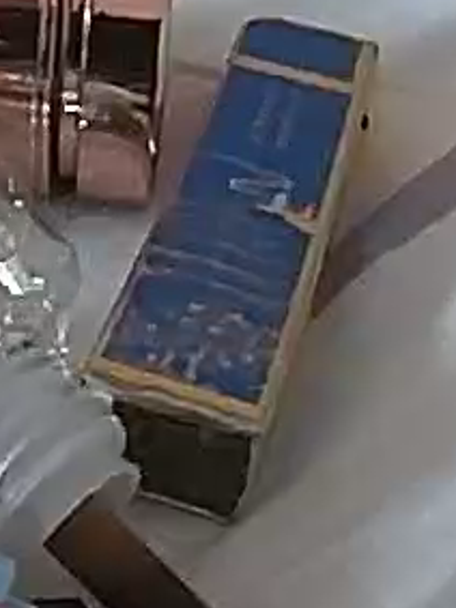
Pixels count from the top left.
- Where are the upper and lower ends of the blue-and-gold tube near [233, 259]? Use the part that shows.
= [312, 23] and [142, 492]
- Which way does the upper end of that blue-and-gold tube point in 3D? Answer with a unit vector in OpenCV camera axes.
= [0.25, -0.65, 0.72]
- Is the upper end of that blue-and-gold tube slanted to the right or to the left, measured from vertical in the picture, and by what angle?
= right by 20 degrees
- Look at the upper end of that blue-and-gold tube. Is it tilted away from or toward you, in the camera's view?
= away
